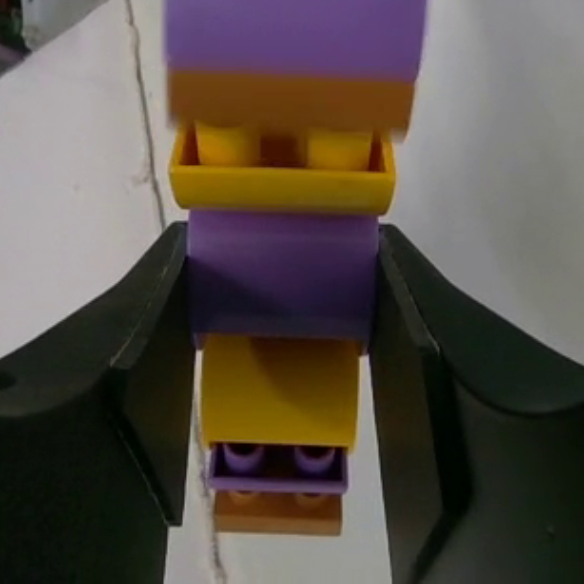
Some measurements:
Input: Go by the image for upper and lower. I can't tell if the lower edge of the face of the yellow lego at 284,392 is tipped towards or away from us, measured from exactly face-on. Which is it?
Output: Away from us
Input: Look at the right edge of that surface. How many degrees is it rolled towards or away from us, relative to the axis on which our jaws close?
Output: Away from us by 1 degree
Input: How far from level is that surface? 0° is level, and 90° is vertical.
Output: 50 degrees
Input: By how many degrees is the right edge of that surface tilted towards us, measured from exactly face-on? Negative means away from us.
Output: -1
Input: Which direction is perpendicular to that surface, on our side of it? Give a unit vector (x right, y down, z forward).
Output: (0.02, 0.55, -0.83)
